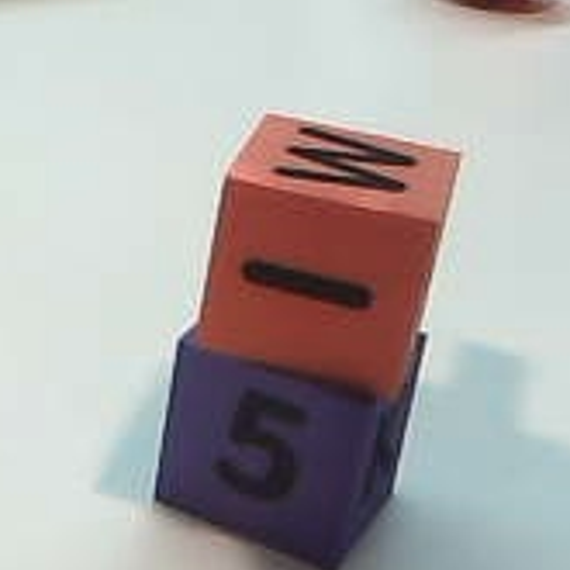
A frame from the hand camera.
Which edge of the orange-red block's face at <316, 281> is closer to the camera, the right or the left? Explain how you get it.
Normal (right, down, forward): x=-0.25, y=0.40, z=-0.88
Result: Right
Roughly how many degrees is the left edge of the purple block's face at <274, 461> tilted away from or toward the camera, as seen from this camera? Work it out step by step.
Normal (right, down, forward): x=-0.30, y=0.37, z=-0.88
Result: Away by 21 degrees
